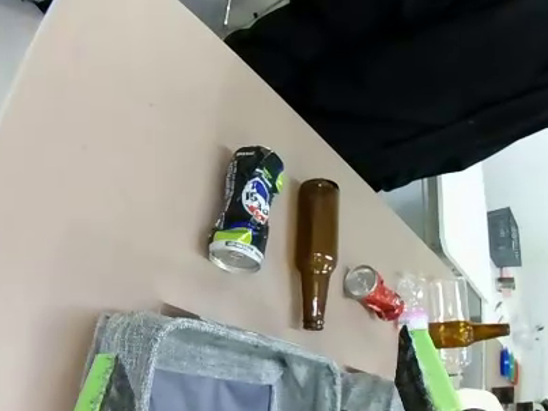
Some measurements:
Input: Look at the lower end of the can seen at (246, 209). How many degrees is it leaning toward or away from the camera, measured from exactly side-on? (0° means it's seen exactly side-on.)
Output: Toward by 31 deg
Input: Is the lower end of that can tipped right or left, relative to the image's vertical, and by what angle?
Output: Left by 12 deg
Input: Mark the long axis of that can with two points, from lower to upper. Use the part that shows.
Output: (232, 272) and (259, 145)
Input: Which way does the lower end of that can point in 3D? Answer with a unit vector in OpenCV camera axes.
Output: [-0.16, 0.84, -0.52]
